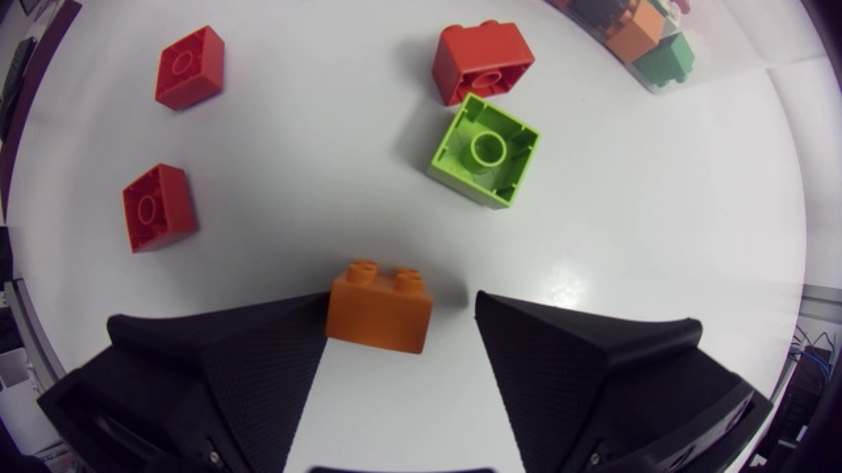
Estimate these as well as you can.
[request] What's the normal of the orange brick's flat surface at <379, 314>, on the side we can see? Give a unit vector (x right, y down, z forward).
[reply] [0.07, 0.04, -1.00]
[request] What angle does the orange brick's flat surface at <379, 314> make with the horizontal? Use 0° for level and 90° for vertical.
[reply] 1°
